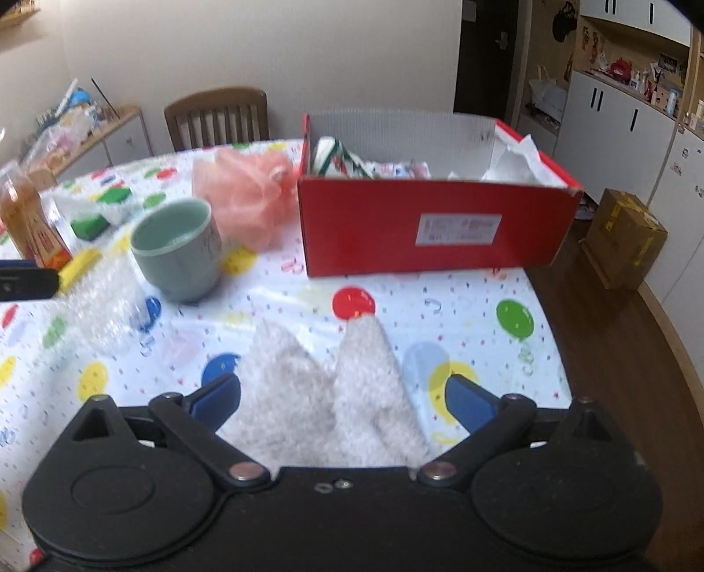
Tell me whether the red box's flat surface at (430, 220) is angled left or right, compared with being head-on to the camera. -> Right
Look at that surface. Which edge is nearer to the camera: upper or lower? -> Upper
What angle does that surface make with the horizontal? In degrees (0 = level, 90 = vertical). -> 87°
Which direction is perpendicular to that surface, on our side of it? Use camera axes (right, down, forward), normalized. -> x=0.08, y=0.76, z=-0.65
